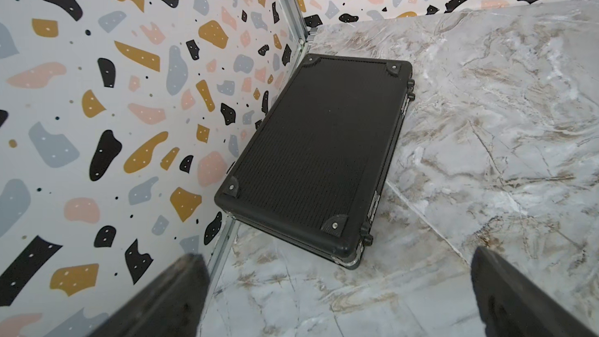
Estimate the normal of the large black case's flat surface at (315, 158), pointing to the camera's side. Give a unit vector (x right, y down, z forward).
[-0.32, -0.51, -0.80]
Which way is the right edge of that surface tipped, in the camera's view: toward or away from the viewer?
Toward.
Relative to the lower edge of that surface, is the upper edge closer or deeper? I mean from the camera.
Deeper.
